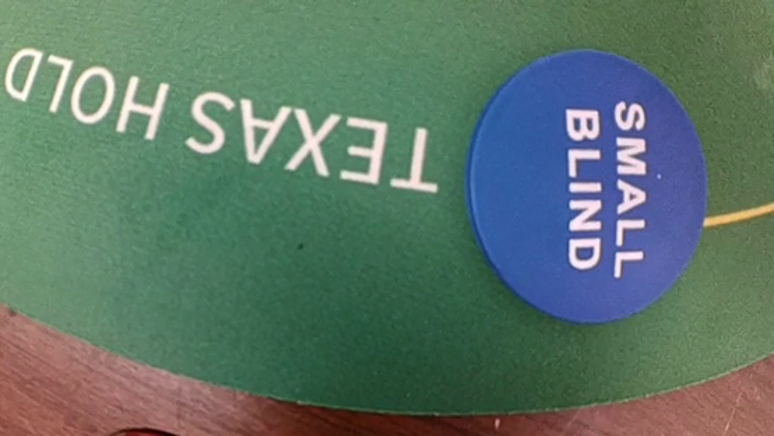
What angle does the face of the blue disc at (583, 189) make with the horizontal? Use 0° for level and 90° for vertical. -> 2 degrees
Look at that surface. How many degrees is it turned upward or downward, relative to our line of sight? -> 4 degrees down
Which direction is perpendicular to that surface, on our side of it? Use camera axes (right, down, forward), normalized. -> x=0.05, y=0.12, z=-0.99
